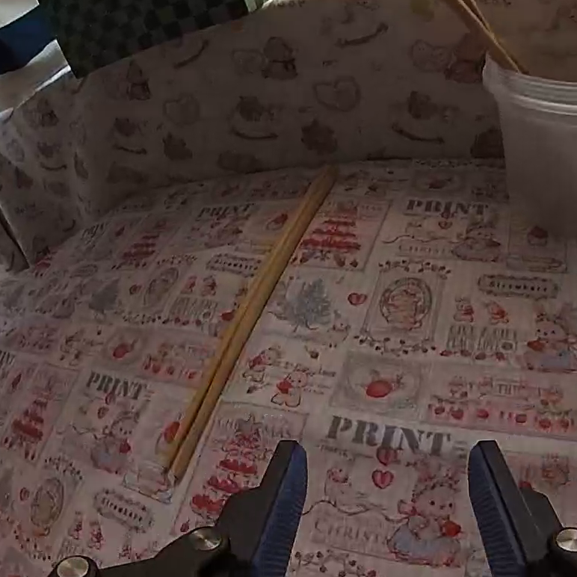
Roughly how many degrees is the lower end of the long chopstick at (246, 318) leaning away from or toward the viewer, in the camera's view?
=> 31 deg toward the viewer
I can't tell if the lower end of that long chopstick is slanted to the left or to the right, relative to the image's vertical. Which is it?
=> To the left
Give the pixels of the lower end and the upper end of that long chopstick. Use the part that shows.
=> (171, 475) and (333, 166)
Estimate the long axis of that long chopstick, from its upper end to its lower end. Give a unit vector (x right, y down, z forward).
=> (-0.38, 0.75, -0.54)
